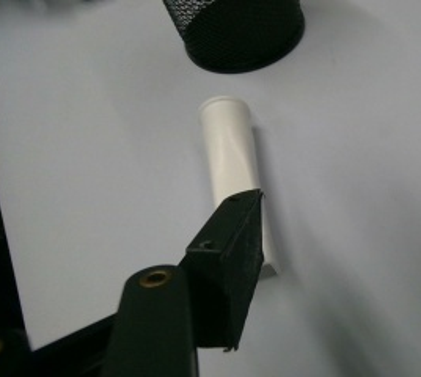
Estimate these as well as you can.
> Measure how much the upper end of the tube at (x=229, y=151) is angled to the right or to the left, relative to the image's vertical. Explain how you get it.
Ends: upper (x=222, y=96); lower (x=236, y=204)
Result: 7 degrees left.
